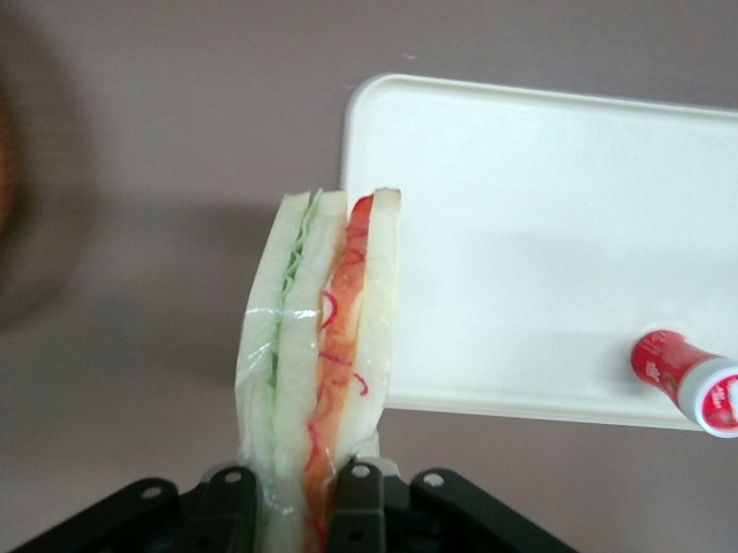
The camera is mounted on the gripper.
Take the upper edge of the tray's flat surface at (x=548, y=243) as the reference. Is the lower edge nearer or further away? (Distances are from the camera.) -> further away
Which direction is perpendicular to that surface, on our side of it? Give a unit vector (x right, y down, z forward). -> (0.01, 0.22, -0.98)
